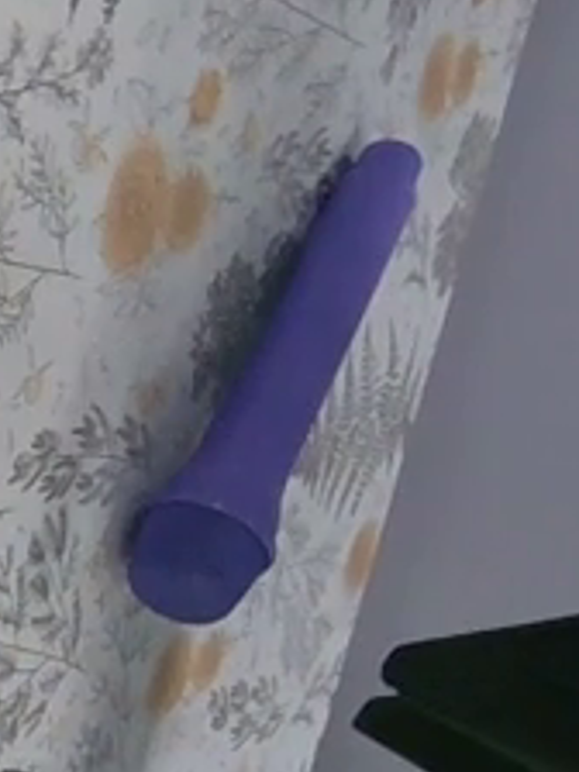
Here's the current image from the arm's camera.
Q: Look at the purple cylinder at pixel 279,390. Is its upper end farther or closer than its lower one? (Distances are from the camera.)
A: Farther
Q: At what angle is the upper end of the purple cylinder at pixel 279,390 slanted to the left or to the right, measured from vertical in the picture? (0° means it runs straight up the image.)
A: To the right by 26°
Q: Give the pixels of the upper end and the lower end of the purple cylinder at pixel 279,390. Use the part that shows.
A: 398,142 and 169,617
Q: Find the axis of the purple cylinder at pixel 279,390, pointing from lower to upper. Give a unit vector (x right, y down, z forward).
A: (0.30, -0.72, 0.63)
